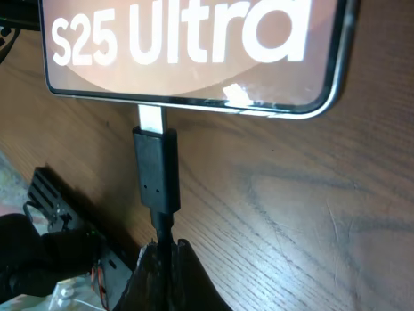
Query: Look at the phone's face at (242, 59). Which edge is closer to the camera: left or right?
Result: the right edge
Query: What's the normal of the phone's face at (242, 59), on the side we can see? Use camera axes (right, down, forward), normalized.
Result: [-0.37, 0.22, -0.90]
